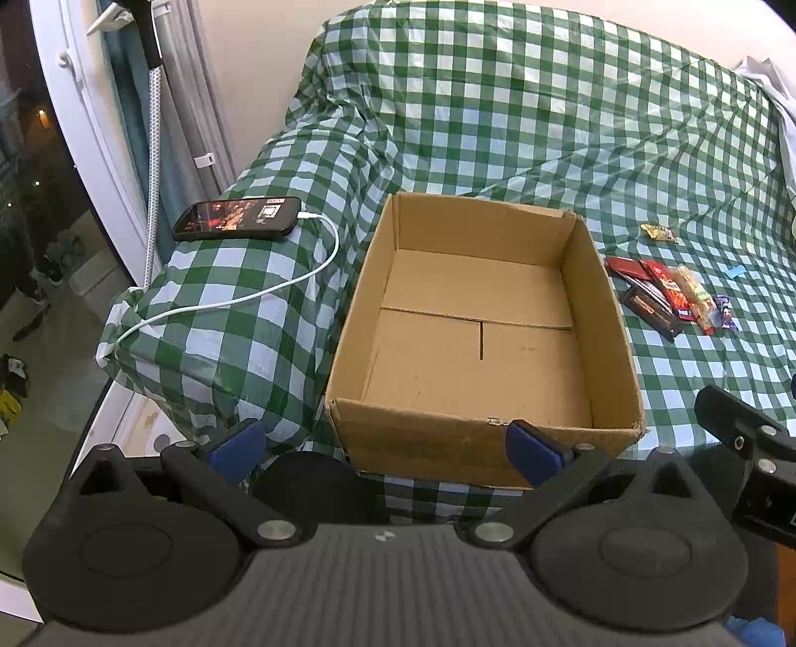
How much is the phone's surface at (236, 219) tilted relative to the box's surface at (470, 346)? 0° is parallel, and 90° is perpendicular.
5°
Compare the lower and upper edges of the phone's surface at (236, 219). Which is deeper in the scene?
The upper edge
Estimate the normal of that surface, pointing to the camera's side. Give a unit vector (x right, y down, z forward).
(0.07, -0.66, -0.75)
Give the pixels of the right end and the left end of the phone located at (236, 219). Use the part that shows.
(300, 217) and (171, 223)
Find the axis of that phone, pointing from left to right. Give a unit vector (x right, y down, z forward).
(1.00, 0.04, 0.06)
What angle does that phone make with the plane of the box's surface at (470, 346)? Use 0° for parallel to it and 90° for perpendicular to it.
5°
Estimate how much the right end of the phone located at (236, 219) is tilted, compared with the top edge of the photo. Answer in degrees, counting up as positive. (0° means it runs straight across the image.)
3
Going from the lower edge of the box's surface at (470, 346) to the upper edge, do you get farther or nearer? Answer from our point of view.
Farther
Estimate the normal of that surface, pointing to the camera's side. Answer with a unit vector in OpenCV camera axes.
(-0.02, -0.66, -0.75)
